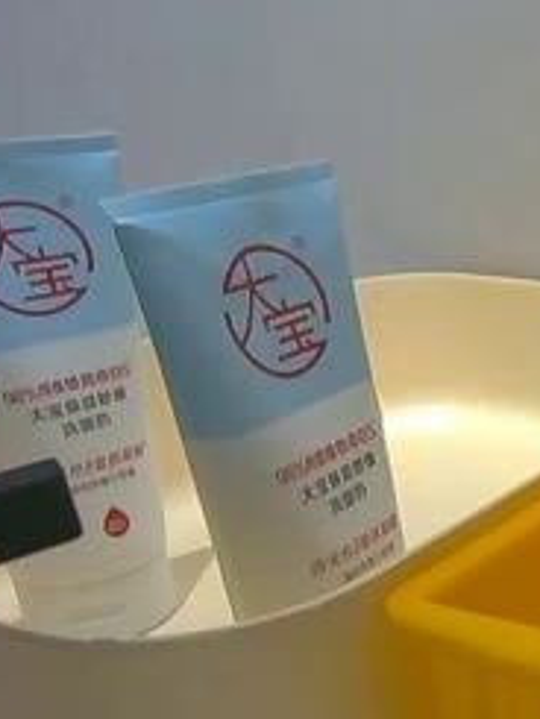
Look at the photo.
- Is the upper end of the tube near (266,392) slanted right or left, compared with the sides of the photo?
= left
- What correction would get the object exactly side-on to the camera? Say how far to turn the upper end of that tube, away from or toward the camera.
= turn it away from the camera by 7 degrees
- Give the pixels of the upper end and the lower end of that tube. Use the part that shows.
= (207,175) and (323,597)
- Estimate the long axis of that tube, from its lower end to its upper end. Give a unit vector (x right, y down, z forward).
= x=-0.22, y=-0.97, z=-0.09
